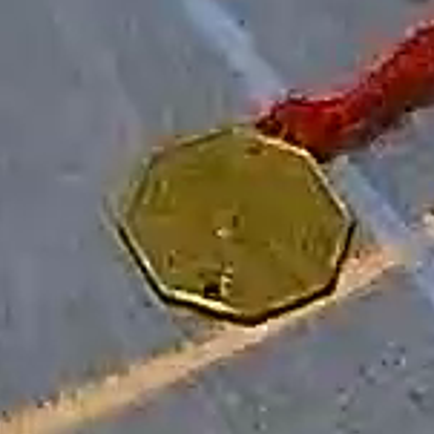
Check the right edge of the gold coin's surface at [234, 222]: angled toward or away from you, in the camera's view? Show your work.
Normal (right, down, forward): (0.15, -0.61, -0.78)
Result: away
